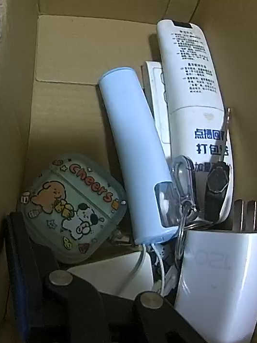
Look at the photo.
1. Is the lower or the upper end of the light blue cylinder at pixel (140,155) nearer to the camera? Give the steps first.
Ends: lower (153,244); upper (117,68)
Axis, upper to lower (right, down, forward): (0.17, 0.92, -0.36)
Result: lower
